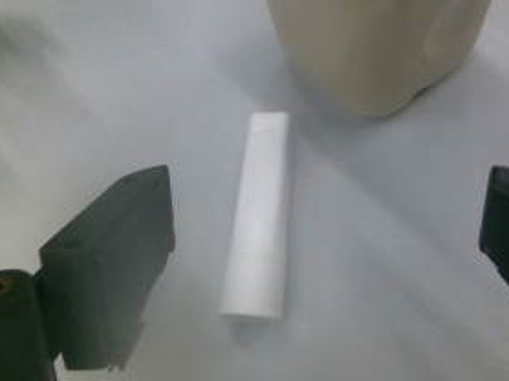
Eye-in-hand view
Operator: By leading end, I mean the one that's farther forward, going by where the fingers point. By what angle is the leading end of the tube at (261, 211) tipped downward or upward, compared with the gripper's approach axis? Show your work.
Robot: Ends: upper (273, 111); lower (248, 318)
Axis, lower to upper (right, down, forward): x=0.12, y=-0.91, z=0.40
Fingers: x=0.08, y=-0.38, z=0.92
Result: 43 degrees upward
